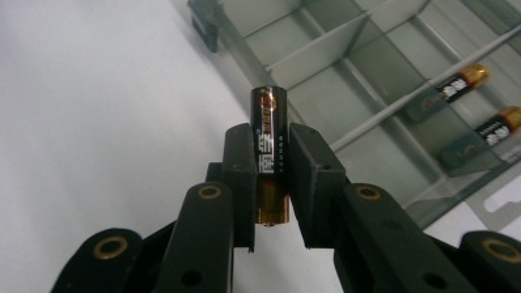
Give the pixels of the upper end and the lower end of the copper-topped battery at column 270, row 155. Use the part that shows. column 266, row 86 and column 274, row 225
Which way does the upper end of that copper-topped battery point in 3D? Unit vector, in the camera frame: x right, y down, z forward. [-0.05, -1.00, 0.04]
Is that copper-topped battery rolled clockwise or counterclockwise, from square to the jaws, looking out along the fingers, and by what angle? 3 degrees counterclockwise
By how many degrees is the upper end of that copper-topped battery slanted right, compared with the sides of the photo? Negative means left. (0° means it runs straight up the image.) -3
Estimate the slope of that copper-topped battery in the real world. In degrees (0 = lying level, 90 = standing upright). 12 degrees
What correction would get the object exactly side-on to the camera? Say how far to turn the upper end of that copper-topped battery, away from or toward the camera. Turn it 1 degree toward the camera
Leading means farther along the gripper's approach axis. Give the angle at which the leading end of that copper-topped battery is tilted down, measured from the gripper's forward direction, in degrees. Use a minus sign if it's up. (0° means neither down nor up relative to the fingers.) -67
